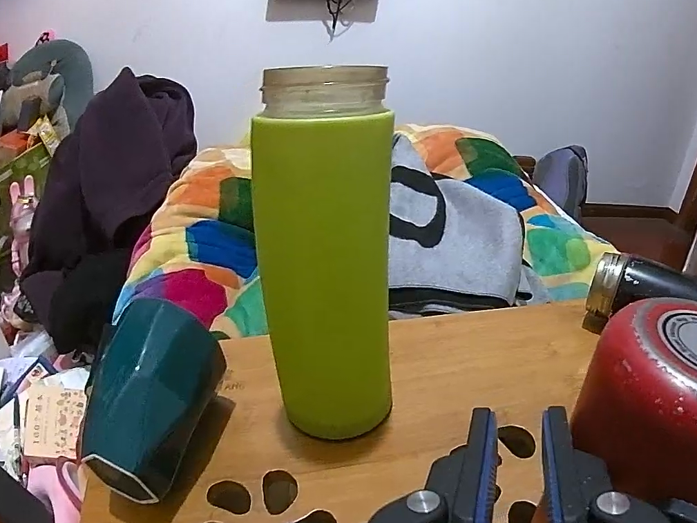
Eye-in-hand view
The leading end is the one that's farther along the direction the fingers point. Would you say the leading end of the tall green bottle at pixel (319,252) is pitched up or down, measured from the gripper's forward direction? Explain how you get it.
Ends: lower (346,438); upper (319,66)
Axis, upper to lower (right, down, forward): (0.06, 0.90, 0.43)
Fingers: (0.38, -0.15, 0.91)
Result: Down
